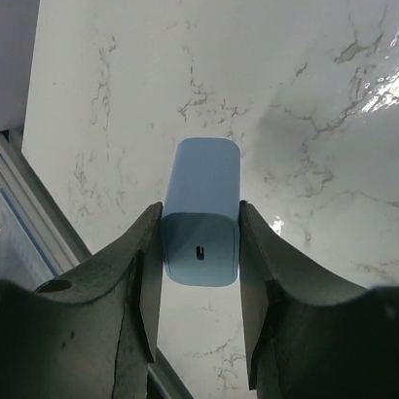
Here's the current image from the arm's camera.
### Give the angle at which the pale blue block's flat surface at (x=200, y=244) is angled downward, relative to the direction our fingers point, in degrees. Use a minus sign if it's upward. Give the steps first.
Normal (right, down, forward): [-0.06, 0.59, -0.81]
Fingers: [0.01, -0.82, 0.57]
Result: -19

